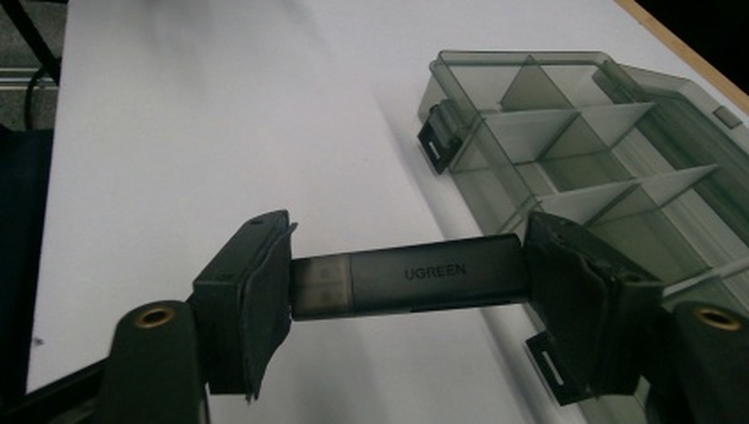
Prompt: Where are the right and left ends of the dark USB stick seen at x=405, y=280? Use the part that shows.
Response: x=524, y=268 and x=290, y=290

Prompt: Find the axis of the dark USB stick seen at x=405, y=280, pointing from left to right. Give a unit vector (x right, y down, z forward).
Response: [1.00, -0.09, 0.01]

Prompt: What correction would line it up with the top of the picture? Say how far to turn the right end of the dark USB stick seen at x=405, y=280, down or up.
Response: Turn it 5 deg down.

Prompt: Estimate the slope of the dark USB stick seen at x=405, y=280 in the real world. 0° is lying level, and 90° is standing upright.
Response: 16 deg.

